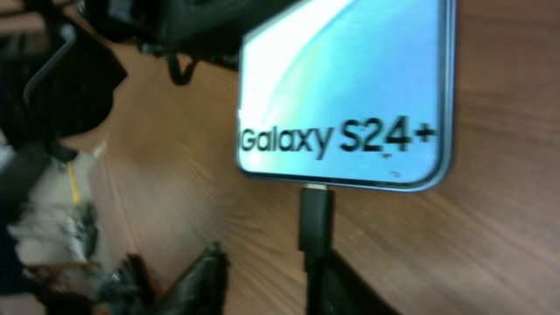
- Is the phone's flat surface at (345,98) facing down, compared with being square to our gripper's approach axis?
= no
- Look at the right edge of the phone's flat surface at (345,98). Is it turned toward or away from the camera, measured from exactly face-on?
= toward
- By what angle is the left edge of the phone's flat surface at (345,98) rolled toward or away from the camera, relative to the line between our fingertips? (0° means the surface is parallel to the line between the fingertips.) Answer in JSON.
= {"direction": "away", "degrees": 35}
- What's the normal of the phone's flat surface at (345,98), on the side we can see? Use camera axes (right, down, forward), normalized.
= (-0.58, -0.05, -0.82)
